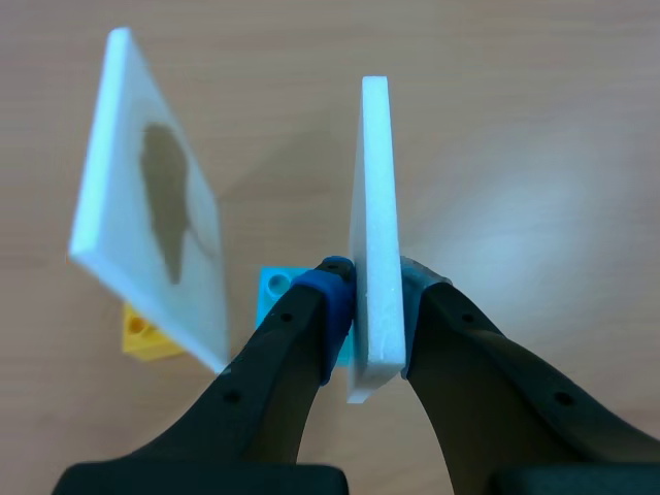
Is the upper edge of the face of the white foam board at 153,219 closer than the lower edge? no
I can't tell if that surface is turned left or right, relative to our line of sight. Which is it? right
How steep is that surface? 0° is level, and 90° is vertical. 88°
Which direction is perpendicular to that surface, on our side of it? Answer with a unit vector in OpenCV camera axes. (0.98, -0.17, 0.03)
